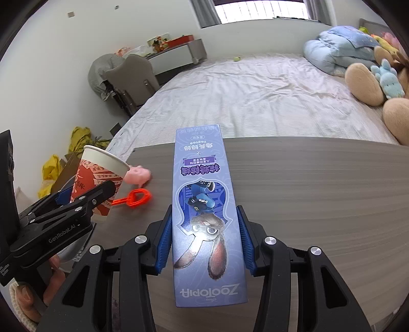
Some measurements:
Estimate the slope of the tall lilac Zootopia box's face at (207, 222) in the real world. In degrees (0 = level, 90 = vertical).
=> 13 degrees.
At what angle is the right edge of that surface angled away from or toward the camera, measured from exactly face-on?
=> 4 degrees toward the camera.
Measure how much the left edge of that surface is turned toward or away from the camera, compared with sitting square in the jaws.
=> 5 degrees away from the camera.
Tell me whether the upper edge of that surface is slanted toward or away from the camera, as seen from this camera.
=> Away from the camera.
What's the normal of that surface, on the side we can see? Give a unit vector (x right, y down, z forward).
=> x=-0.09, y=-0.60, z=-0.80
